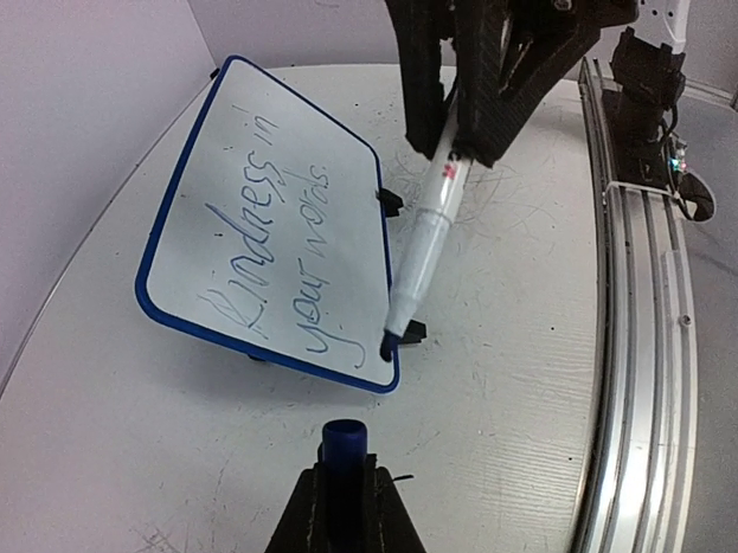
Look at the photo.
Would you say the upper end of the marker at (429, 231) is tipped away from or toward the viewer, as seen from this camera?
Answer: away
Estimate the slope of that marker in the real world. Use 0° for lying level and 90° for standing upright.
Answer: 22 degrees
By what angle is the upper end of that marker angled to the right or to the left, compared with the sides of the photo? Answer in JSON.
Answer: {"direction": "right", "degrees": 18}
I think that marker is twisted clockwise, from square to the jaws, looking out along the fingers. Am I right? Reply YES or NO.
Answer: YES
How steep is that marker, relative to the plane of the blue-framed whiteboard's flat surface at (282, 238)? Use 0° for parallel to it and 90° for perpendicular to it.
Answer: 34 degrees
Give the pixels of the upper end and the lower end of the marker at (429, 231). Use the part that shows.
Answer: (468, 100) and (385, 360)
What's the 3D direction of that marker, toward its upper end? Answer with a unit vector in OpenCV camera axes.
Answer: (0.33, -0.94, 0.09)
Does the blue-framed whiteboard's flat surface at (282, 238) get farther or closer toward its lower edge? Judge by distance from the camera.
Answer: closer
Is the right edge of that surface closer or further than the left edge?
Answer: further
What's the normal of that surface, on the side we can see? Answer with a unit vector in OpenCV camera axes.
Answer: (0.73, -0.40, -0.55)
